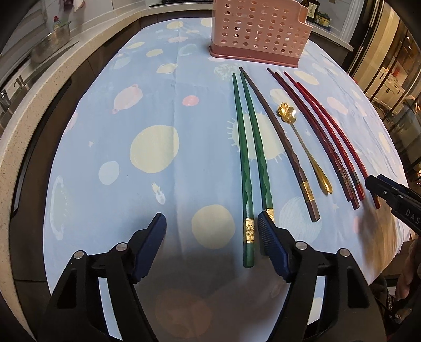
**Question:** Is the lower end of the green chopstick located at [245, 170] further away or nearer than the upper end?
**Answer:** Nearer

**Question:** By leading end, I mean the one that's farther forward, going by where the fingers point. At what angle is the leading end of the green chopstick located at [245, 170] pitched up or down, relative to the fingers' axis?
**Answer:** Up by 50°

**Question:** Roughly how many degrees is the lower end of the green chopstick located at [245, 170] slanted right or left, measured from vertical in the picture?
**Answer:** Right by 5°

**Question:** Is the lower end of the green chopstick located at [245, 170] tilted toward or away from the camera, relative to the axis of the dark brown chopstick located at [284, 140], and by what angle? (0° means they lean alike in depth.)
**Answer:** Toward by 5°

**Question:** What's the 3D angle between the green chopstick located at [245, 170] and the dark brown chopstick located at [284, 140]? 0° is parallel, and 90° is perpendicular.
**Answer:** 13°

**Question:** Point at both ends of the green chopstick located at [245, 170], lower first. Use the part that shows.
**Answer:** [249, 267] and [233, 73]

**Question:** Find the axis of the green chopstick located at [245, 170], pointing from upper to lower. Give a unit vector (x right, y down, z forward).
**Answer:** (-0.02, 0.91, -0.42)

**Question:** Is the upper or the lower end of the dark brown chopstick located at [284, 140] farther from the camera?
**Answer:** Upper

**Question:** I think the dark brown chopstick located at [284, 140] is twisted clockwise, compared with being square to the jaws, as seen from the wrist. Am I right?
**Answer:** Nope

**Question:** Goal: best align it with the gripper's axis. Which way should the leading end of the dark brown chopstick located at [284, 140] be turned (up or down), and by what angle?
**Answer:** Turn it down by 50°

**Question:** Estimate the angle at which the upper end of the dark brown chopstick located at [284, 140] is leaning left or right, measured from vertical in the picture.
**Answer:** Left by 26°

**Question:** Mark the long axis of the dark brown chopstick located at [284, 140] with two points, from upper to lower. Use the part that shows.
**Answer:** [239, 67] and [316, 221]

